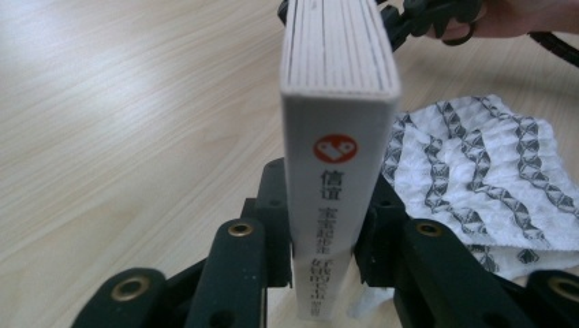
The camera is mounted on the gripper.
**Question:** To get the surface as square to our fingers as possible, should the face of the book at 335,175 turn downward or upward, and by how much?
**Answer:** Turn it 27° upward.

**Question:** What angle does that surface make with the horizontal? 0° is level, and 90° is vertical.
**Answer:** 85°.

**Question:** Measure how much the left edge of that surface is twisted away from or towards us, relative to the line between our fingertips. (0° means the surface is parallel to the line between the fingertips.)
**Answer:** 4° away from us.

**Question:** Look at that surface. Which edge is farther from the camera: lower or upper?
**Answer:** The lower edge.

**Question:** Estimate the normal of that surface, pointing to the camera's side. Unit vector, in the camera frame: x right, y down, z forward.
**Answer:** [-0.07, 0.72, -0.69]

